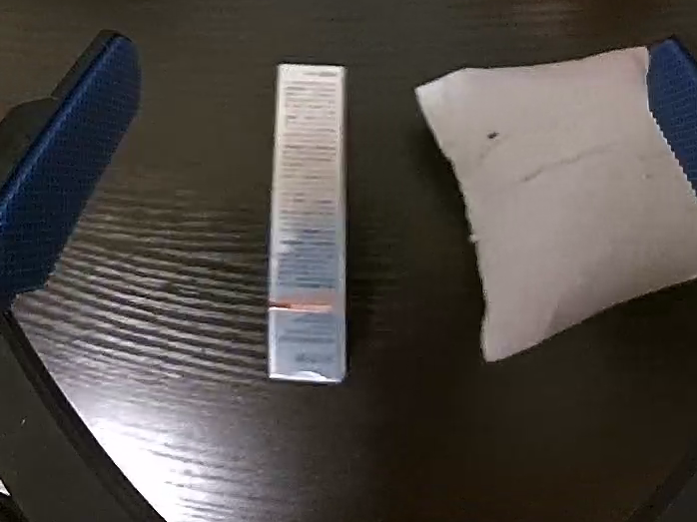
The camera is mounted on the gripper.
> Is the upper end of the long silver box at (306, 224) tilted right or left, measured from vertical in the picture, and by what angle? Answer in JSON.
{"direction": "right", "degrees": 2}
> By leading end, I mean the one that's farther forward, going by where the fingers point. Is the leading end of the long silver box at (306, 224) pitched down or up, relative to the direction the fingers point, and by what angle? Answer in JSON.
{"direction": "up", "degrees": 40}
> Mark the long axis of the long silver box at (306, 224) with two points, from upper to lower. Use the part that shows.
(313, 64) and (302, 383)
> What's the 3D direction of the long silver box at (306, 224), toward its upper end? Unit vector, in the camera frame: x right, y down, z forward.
(0.03, -1.00, -0.02)
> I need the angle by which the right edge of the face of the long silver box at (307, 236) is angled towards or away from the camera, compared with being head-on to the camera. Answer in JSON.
{"direction": "towards", "degrees": 4}
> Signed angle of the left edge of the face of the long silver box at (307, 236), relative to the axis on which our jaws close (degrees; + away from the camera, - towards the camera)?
-3
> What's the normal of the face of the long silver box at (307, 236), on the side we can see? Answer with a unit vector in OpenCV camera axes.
(-0.01, 0.02, -1.00)
